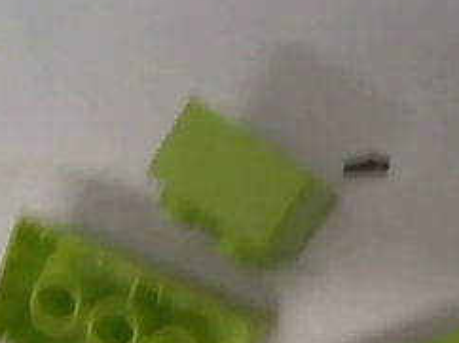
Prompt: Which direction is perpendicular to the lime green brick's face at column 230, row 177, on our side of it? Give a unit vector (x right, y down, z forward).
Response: x=-0.30, y=-0.15, z=-0.94

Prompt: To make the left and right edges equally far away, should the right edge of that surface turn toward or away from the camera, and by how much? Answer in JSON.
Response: {"turn": "away", "degrees": 17}

